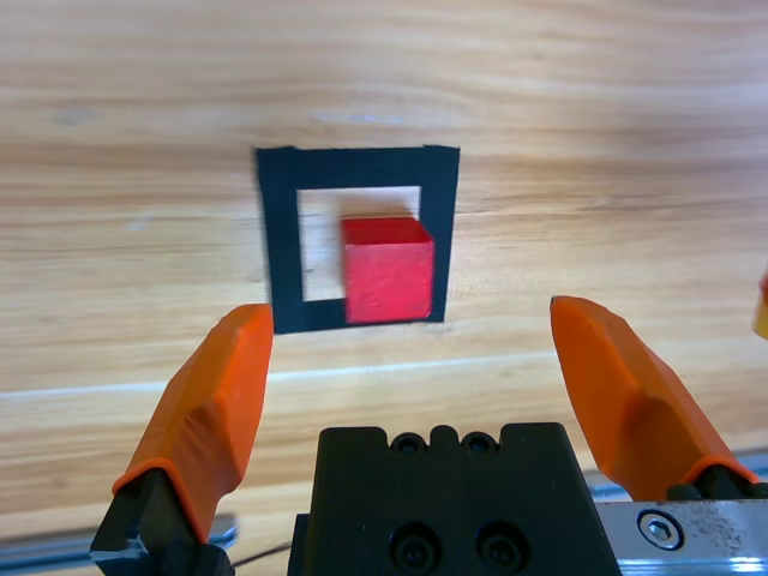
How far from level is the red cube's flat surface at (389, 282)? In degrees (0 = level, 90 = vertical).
7 degrees
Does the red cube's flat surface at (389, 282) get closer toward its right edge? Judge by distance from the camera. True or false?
false
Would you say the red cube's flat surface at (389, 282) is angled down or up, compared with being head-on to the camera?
down
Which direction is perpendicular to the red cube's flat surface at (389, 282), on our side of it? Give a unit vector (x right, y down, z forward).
(0.14, 0.54, -0.83)
